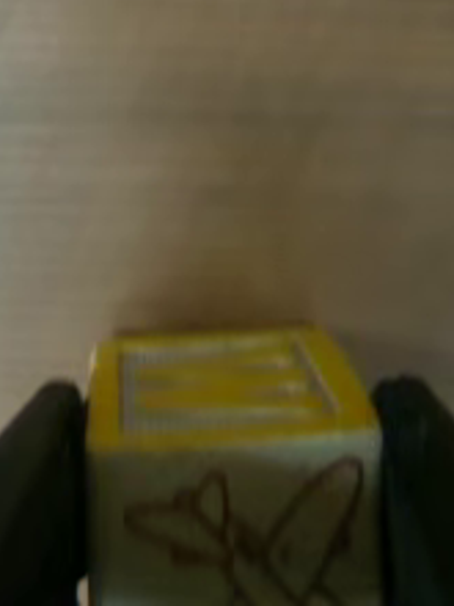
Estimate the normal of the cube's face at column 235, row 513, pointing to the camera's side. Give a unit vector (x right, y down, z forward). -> x=0.05, y=0.27, z=-0.96
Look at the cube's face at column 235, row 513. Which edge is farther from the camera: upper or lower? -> Lower.
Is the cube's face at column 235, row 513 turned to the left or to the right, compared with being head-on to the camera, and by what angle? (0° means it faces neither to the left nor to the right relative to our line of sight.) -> Right by 4°.
